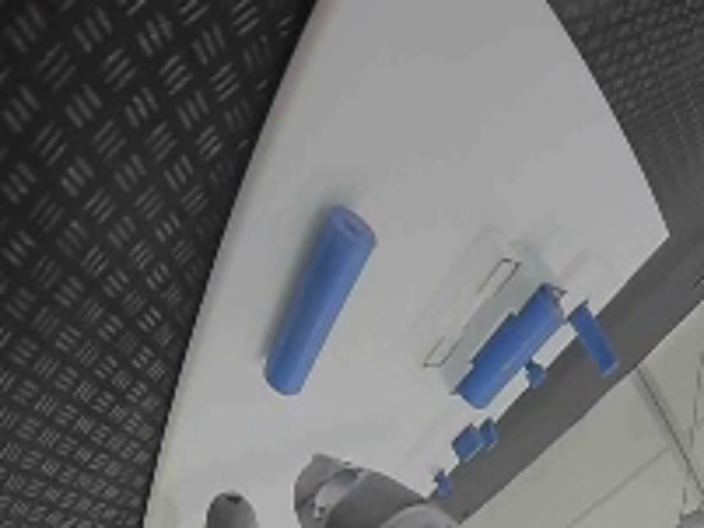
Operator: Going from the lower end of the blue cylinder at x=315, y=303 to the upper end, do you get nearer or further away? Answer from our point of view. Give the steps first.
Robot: Ends: upper x=357, y=216; lower x=276, y=389
Axis, lower to upper (right, down, forward): (0.47, -0.78, -0.42)
Result: nearer
